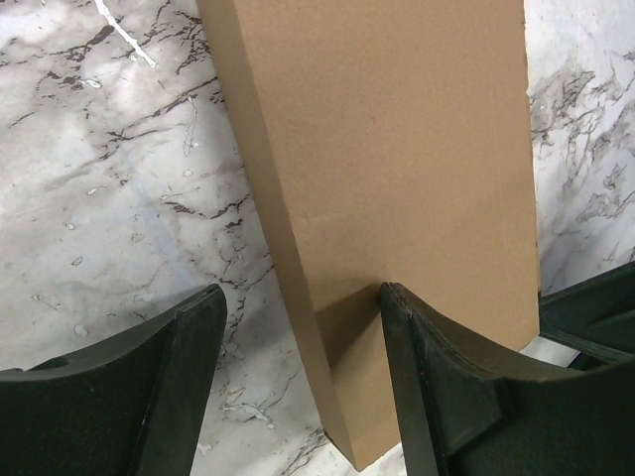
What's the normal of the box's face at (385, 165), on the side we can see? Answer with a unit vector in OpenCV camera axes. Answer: x=0.50, y=0.16, z=-0.85
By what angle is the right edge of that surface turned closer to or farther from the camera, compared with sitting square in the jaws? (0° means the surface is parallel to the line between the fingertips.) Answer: 30 degrees farther from the camera
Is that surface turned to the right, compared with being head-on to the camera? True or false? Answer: true
